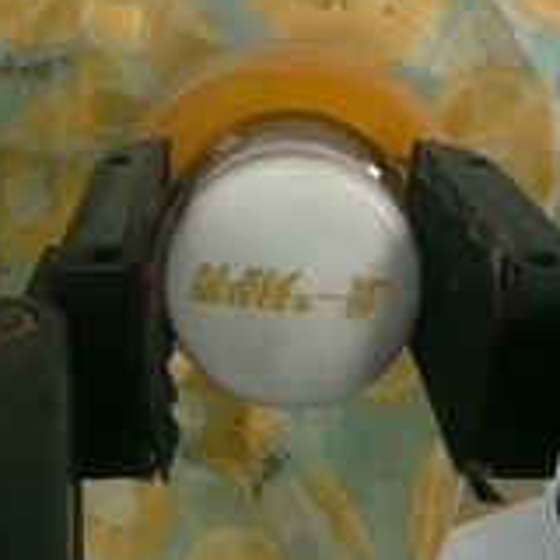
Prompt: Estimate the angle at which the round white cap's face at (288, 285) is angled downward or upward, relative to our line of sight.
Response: Down by 19 deg

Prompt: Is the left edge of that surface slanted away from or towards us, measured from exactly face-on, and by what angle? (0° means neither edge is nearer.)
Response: Towards by 3 deg

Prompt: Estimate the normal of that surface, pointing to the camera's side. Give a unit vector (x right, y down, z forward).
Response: [0.04, 0.32, -0.95]

